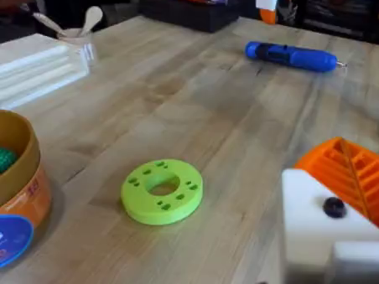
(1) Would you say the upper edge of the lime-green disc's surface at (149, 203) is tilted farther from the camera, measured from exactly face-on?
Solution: Yes.
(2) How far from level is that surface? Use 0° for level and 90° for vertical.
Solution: 1°.
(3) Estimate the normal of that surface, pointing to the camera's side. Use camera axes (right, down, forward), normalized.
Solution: (-0.07, -0.79, -0.62)
